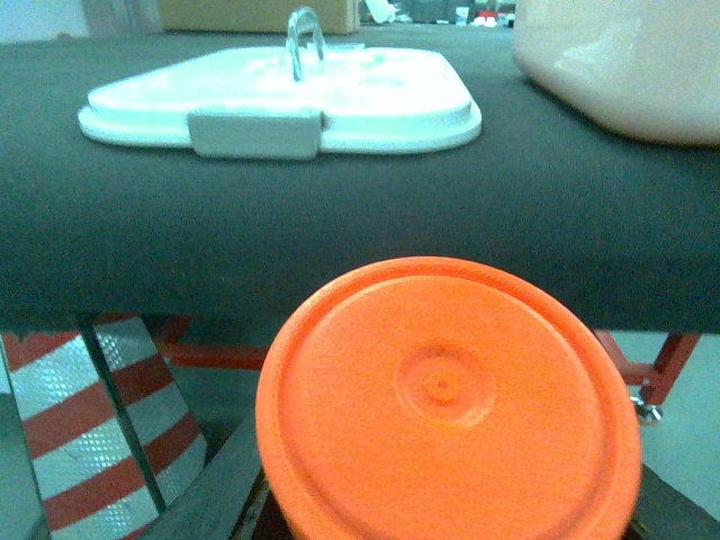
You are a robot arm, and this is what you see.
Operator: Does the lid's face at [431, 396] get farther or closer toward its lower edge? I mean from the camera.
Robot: closer
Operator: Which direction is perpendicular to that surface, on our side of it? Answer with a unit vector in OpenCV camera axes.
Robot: (0.00, -0.44, -0.90)
